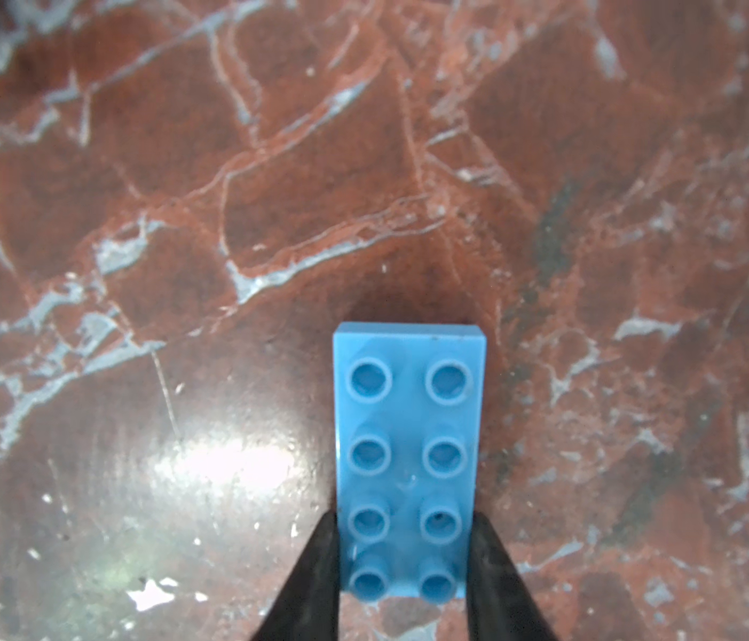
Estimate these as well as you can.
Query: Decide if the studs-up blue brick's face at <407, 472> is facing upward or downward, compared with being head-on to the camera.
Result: down
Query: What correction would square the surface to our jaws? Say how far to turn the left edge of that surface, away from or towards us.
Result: turn it 4 deg towards us
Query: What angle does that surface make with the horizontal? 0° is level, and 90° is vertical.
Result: 3 deg
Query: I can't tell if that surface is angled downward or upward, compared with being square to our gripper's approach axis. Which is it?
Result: up
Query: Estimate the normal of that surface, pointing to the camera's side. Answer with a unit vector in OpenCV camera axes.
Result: [-0.12, 0.20, -0.97]
